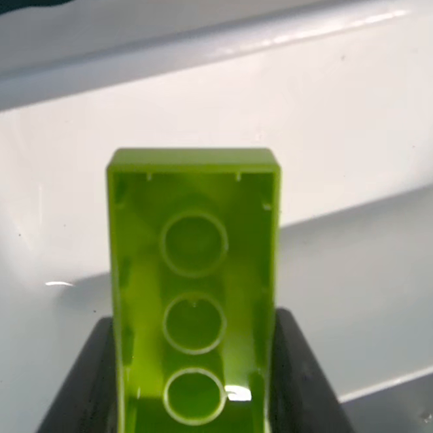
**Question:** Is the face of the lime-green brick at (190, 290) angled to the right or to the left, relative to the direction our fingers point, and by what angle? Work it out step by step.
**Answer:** Normal (right, down, forward): [0.04, 0.37, -0.93]
Fingers: [-0.06, -0.69, 0.72]
Result: 2 deg left

